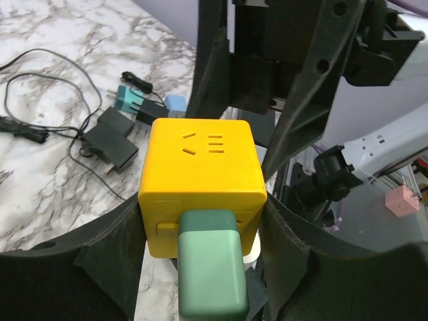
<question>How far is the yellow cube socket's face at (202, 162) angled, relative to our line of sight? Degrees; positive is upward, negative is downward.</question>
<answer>46</answer>
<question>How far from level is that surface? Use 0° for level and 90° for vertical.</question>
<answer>26 degrees</answer>
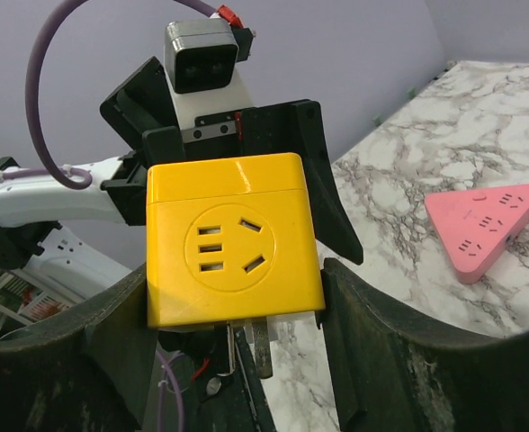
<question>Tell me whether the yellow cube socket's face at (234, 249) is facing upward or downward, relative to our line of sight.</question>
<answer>Up</answer>
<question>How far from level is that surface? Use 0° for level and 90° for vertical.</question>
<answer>47 degrees</answer>
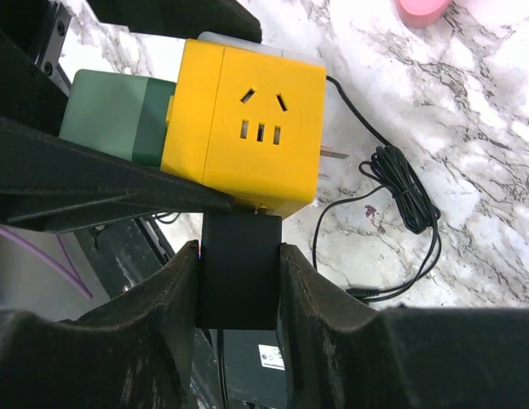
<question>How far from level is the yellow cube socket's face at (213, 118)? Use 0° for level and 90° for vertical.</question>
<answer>46 degrees</answer>
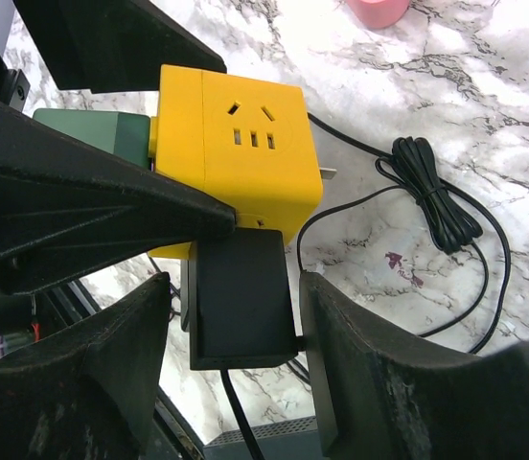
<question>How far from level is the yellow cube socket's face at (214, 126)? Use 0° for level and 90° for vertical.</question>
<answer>56 degrees</answer>
